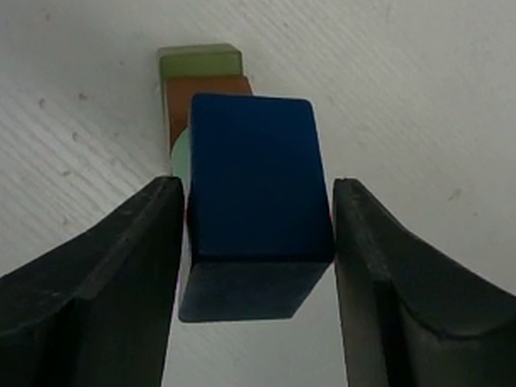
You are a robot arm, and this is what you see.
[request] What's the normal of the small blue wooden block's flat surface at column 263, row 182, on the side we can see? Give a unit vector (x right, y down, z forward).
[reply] [0.14, -0.47, -0.87]
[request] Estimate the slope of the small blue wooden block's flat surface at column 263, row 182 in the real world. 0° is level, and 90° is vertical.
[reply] 46°.
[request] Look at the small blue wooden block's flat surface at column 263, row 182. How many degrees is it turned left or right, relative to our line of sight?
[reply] Right by 10°.
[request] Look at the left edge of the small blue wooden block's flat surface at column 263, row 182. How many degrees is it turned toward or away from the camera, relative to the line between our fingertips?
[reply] Toward by 9°.
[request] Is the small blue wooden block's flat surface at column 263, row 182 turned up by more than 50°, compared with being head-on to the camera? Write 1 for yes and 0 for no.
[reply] 0
